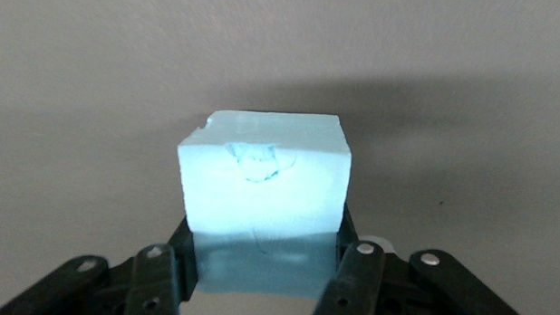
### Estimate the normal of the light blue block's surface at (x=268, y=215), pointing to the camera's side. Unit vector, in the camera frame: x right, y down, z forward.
(-0.05, 0.41, -0.91)

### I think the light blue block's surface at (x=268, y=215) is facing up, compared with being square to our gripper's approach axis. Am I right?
No.

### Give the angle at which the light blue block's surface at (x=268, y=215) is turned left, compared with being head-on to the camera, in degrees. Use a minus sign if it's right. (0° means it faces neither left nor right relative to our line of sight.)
5

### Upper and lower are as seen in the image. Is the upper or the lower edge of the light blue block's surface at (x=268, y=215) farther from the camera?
The lower edge.

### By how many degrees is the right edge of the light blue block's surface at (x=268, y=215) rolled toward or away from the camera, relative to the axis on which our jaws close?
Toward the camera by 1 degree.

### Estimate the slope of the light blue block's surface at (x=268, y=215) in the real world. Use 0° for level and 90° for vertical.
6 degrees.

